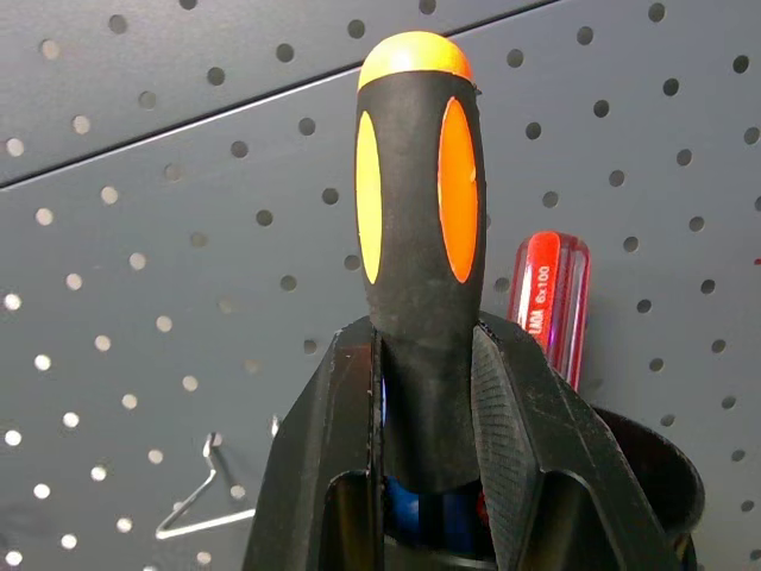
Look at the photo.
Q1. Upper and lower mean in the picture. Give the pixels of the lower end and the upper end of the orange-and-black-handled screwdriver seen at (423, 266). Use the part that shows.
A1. (426, 492) and (419, 31)

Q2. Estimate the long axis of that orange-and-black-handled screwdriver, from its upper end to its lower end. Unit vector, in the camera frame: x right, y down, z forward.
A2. x=0.02, y=0.99, z=0.10

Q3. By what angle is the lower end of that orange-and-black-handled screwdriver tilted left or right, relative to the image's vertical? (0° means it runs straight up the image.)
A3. Right by 1 degree

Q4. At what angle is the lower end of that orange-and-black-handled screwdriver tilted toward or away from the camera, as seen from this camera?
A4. Away by 4 degrees

